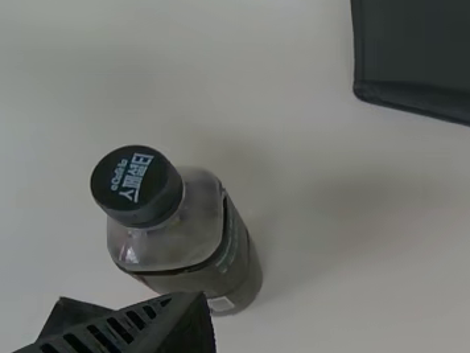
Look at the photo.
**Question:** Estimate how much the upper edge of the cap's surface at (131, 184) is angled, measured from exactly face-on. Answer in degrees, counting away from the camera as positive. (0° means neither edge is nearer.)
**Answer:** 30

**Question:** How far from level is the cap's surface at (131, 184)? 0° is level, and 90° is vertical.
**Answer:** 1°.

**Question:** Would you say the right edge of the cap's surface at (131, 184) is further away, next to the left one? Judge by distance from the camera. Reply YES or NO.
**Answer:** NO

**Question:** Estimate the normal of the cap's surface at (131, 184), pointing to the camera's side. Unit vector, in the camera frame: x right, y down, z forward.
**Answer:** x=-0.22, y=-0.49, z=-0.84

